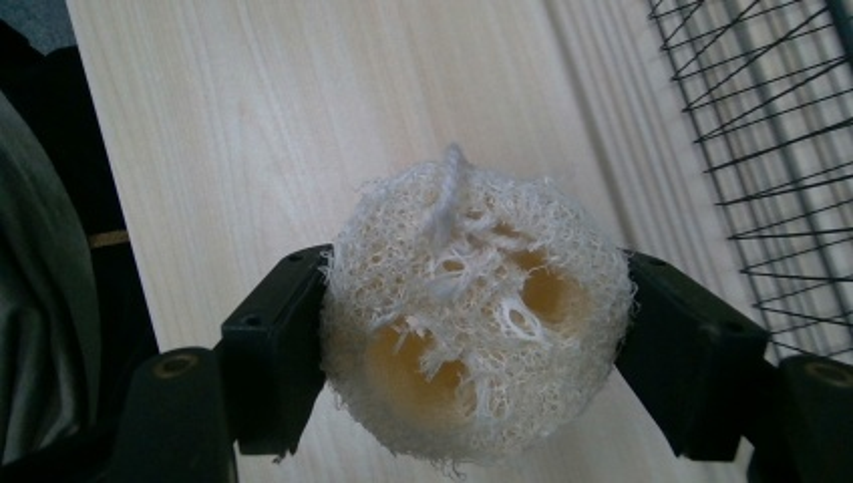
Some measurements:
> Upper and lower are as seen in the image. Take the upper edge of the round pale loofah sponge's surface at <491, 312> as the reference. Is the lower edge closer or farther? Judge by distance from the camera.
Farther.
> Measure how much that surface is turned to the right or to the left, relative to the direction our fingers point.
1° right.
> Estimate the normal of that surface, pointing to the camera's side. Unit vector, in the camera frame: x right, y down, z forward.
(0.02, 0.11, -0.99)
